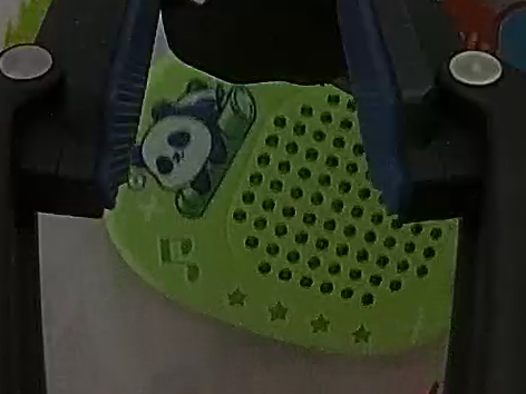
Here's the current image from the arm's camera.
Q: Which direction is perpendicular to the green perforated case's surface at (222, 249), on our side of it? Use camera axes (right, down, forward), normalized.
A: [0.05, -0.01, -1.00]
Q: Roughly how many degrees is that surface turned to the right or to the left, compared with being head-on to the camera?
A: 0°
